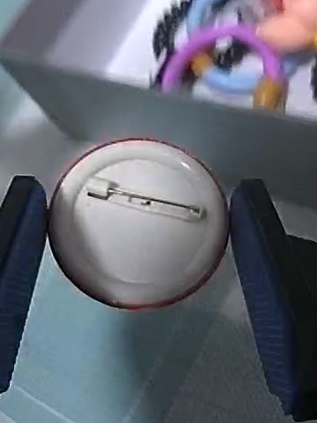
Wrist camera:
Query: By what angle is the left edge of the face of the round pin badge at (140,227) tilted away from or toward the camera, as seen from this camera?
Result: 3 deg away from the camera.
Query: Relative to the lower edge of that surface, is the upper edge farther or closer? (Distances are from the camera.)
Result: Farther.
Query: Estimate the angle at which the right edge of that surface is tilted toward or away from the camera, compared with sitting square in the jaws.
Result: 3 deg toward the camera.
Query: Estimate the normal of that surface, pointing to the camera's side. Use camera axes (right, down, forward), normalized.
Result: (-0.02, -0.24, -0.97)
